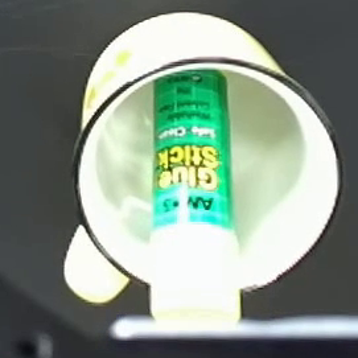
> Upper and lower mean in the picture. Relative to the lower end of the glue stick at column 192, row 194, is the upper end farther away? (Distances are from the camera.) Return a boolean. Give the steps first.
Ends: upper column 186, row 70; lower column 198, row 324
Axis, lower to upper (right, down, forward): (-0.02, -0.92, 0.39)
Result: True
